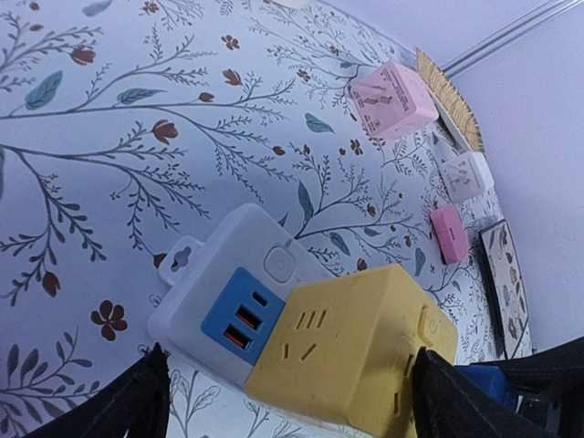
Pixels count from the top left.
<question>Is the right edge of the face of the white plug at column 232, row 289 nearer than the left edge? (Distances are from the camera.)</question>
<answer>No</answer>
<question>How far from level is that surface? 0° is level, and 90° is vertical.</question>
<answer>1 degree</answer>
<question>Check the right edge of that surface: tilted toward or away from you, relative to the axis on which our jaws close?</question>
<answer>Away</answer>
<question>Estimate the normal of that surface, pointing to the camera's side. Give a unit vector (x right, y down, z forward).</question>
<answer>[0.59, -0.30, -0.75]</answer>
